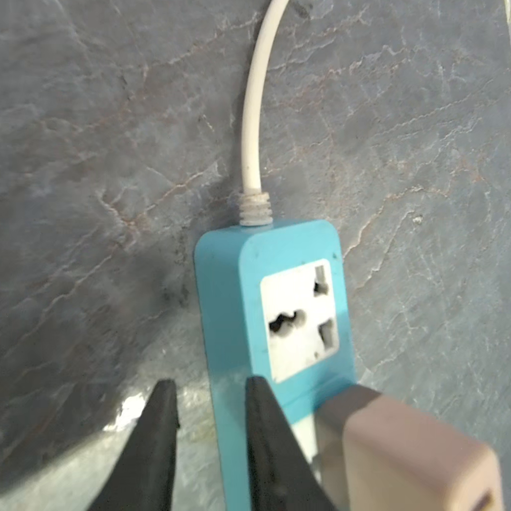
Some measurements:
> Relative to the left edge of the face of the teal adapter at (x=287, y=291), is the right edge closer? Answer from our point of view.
Nope
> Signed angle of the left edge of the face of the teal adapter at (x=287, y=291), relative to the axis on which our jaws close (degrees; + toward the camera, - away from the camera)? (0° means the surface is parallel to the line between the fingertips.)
28
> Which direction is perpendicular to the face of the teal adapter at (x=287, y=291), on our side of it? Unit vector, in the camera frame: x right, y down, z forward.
x=0.61, y=0.06, z=-0.79
